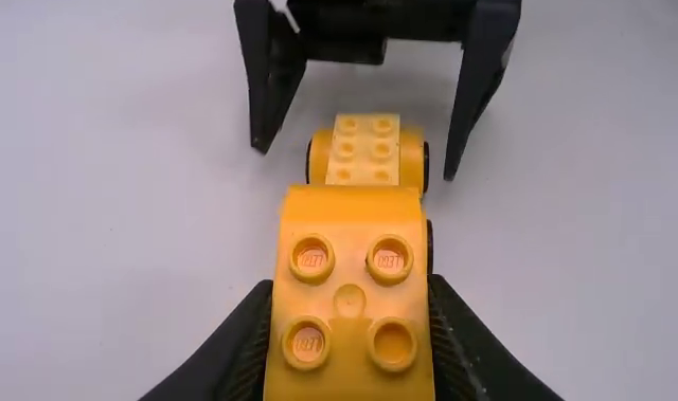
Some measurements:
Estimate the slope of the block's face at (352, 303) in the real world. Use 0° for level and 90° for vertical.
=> 15°
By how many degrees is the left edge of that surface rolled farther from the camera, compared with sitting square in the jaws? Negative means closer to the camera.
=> 5
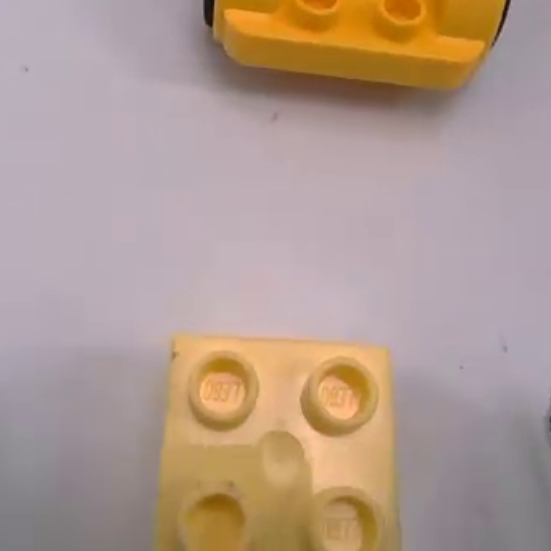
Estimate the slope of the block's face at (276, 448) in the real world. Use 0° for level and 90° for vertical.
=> 1°
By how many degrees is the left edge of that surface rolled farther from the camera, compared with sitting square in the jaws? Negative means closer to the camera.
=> -5
